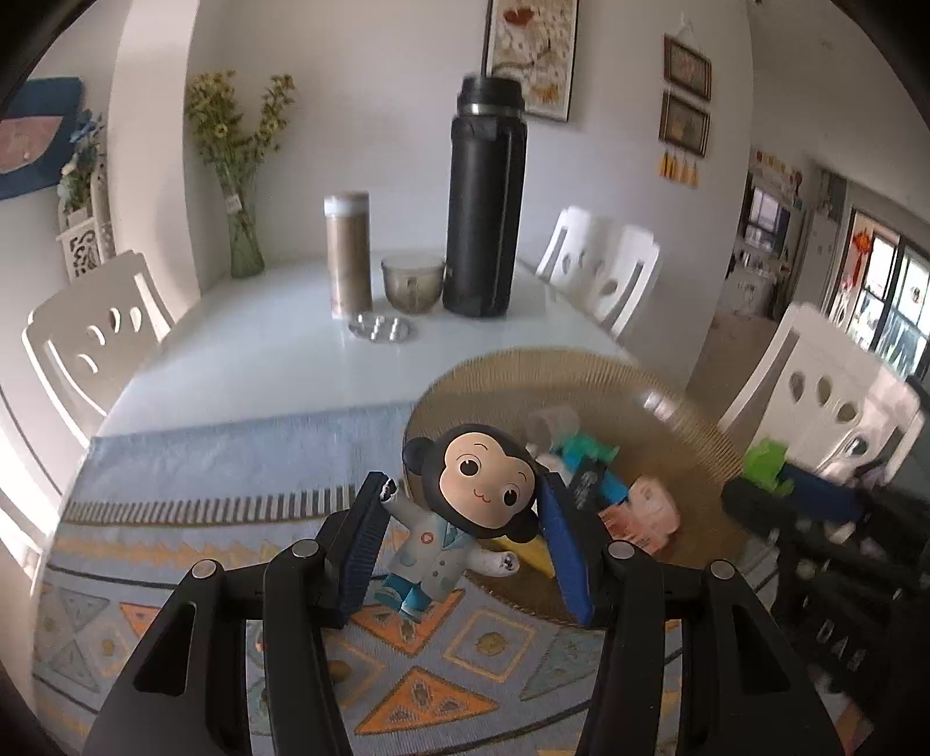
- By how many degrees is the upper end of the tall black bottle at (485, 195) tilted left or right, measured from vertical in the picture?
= right by 2 degrees
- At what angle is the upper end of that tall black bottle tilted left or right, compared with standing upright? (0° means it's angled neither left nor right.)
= left by 2 degrees
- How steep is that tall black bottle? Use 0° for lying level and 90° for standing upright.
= 86 degrees
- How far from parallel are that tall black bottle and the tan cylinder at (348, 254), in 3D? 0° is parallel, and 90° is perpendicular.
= 3 degrees
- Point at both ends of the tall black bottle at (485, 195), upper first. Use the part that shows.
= (488, 75) and (480, 317)
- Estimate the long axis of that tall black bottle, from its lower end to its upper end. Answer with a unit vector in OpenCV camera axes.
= x=0.02, y=-0.85, z=-0.52
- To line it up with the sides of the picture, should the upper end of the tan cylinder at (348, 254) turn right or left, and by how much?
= turn it right by 4 degrees
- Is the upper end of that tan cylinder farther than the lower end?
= no
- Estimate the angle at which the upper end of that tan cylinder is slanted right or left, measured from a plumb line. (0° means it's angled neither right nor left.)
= left by 1 degree
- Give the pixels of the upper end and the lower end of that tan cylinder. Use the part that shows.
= (345, 192) and (354, 316)
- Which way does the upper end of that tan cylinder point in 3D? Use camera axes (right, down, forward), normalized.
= x=0.05, y=-0.83, z=-0.56
